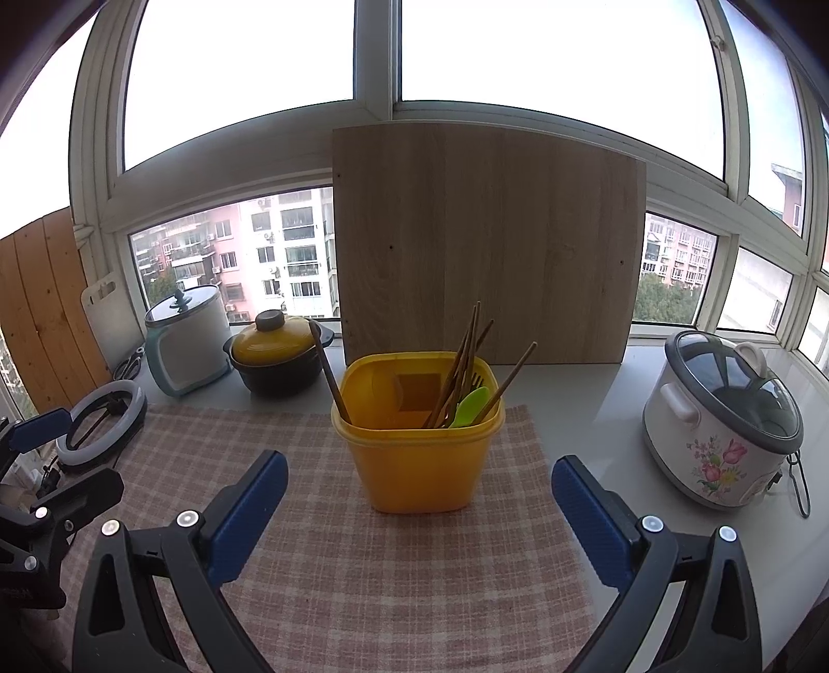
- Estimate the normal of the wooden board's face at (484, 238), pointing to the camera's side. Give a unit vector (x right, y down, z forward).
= x=0.00, y=0.37, z=-0.93
